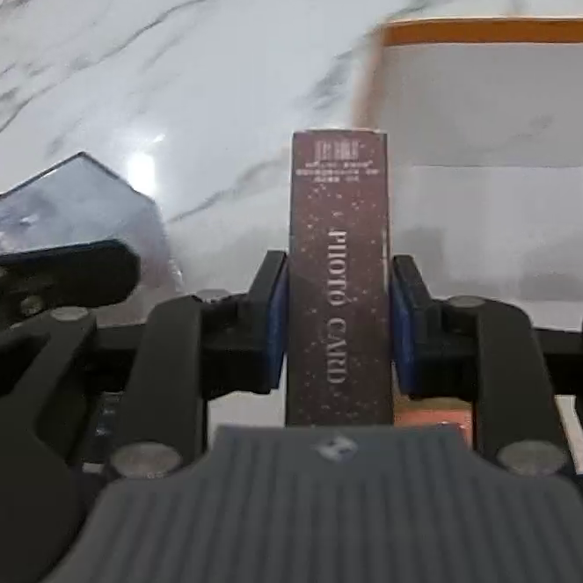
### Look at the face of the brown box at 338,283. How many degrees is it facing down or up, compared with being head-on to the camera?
Up by 17 degrees.

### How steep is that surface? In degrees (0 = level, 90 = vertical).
17 degrees.

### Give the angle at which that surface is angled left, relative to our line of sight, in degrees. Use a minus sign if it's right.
1

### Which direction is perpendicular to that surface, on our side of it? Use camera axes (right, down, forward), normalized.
(-0.09, -0.28, -0.96)

